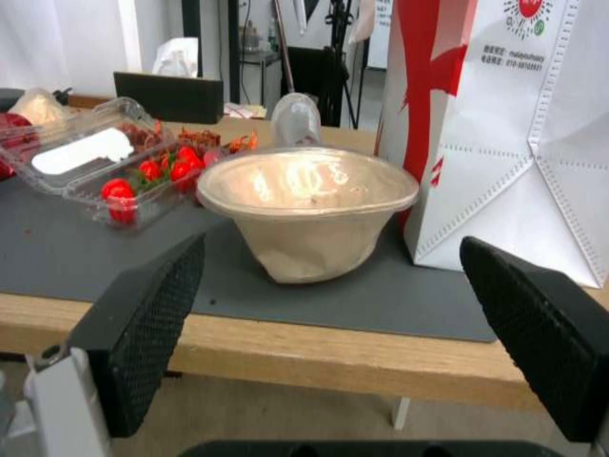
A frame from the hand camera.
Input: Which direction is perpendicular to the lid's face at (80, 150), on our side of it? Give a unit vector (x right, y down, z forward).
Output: x=0.41, y=-0.76, z=-0.51
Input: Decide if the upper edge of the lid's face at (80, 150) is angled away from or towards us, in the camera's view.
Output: Away.
